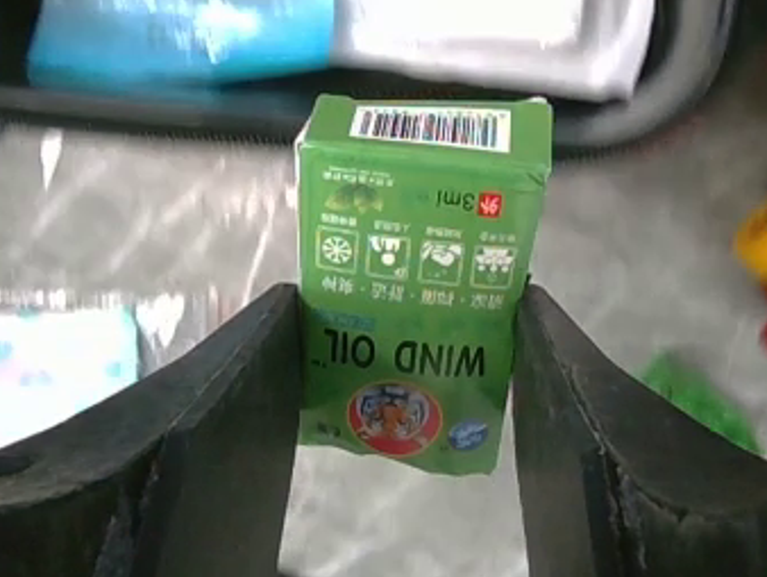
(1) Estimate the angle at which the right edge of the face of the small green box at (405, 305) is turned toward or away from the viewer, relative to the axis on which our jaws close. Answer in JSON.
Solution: {"direction": "toward", "degrees": 2}
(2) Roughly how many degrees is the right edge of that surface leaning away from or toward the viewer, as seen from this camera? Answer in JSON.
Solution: {"direction": "toward", "degrees": 5}
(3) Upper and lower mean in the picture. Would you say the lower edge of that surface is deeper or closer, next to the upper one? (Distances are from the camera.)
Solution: Deeper.
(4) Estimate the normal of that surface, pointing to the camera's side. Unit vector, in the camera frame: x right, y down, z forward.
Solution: [-0.10, 0.51, -0.86]
